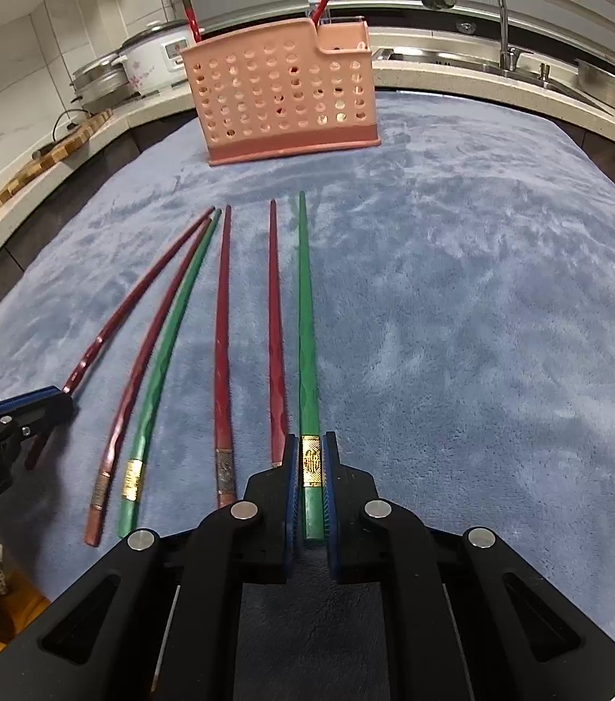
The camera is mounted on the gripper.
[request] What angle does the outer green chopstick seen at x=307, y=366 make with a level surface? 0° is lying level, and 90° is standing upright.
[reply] 3°
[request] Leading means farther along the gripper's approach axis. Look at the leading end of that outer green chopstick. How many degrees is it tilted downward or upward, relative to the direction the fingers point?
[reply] 40° up
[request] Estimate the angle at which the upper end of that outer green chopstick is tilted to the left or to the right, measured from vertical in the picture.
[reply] 2° left
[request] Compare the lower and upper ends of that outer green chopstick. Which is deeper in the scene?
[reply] Upper
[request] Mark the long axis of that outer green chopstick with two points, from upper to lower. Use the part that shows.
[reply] x=302, y=191 and x=313, y=540
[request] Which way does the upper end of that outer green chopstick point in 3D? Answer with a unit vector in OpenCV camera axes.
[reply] [-0.03, -0.80, 0.60]
